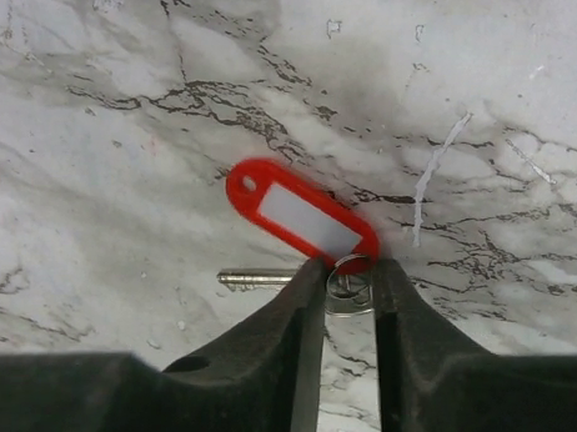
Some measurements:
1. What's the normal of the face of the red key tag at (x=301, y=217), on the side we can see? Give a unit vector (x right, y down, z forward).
(-0.28, 0.48, -0.83)
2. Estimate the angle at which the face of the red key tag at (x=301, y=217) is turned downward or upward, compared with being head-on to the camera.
30° downward
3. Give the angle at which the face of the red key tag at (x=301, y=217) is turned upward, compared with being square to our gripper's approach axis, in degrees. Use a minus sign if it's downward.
22
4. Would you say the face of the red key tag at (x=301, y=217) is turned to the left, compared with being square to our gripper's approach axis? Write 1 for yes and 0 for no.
1
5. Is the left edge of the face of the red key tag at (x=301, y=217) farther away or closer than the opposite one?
farther away
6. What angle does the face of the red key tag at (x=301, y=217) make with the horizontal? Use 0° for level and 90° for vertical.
2°
